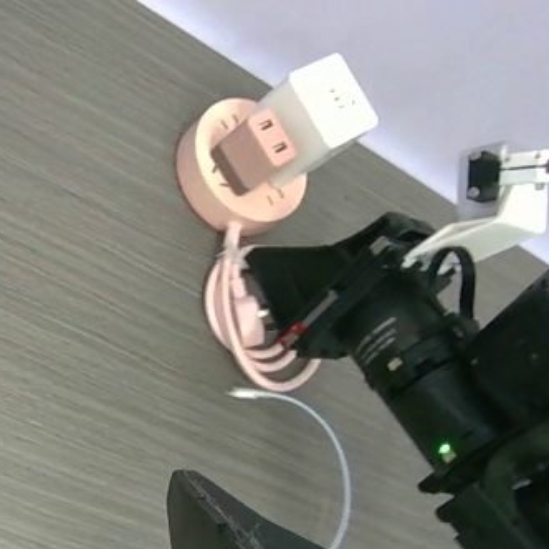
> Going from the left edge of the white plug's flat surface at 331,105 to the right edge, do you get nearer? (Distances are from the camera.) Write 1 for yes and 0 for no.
0
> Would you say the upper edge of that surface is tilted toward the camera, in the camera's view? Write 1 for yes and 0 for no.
0
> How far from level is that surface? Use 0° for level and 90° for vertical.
7 degrees
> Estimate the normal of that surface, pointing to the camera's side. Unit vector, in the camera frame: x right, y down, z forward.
[0.55, -0.26, -0.79]
